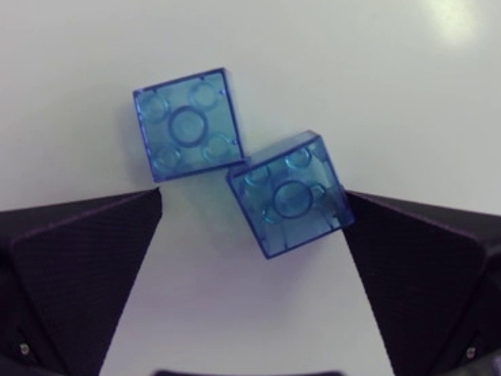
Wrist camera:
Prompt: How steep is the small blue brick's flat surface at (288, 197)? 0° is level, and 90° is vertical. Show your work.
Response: Normal (right, down, forward): [-0.06, 0.27, -0.96]
Up: [-0.02, 0.29, -0.96]
Result: 3 degrees

